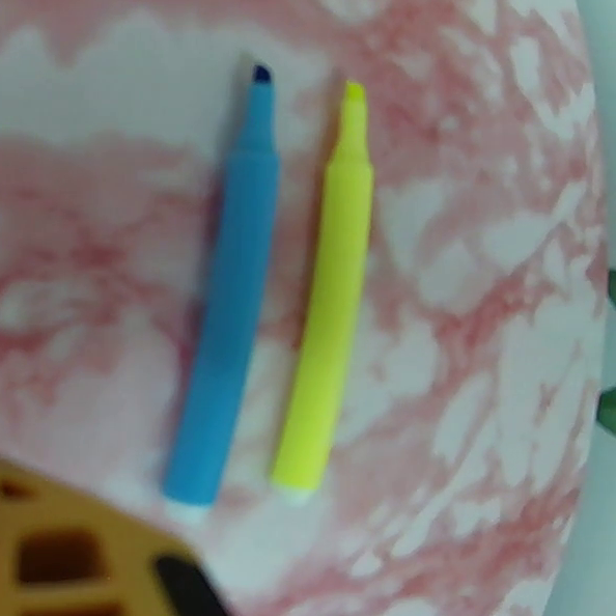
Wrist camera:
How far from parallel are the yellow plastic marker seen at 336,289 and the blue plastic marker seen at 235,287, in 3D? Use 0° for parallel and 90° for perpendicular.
2°.
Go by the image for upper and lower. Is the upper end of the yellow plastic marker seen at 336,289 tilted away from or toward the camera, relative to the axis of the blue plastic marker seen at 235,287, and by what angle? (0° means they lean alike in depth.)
Away from the camera by 1°.
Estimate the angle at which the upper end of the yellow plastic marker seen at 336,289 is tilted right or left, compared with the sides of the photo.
Right by 8°.
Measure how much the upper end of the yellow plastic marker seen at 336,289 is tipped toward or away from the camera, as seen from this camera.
Away from the camera by 7°.
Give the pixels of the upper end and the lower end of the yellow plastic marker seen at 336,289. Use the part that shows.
350,82 and 294,491
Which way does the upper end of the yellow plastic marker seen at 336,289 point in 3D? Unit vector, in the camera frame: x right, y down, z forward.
[0.13, -0.99, 0.08]
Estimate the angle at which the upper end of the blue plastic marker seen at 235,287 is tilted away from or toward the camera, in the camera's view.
Away from the camera by 5°.
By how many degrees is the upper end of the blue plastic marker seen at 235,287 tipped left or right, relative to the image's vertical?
Right by 10°.
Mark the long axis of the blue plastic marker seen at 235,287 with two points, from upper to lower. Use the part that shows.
261,64 and 184,503
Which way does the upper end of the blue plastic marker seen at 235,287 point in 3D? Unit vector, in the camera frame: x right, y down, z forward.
[0.15, -0.99, 0.06]
